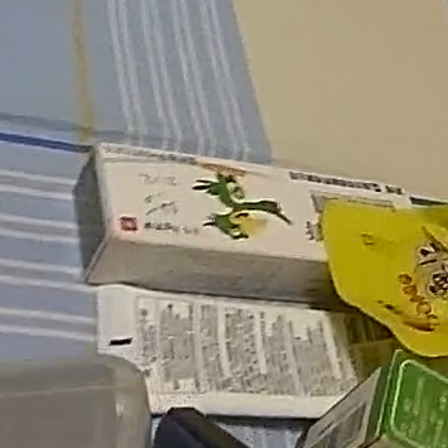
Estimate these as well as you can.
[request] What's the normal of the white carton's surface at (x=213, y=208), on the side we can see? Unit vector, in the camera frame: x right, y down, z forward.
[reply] [0.43, -0.56, -0.70]
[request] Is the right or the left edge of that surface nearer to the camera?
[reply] the left edge
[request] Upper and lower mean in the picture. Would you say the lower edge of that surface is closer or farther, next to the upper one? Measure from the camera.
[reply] closer
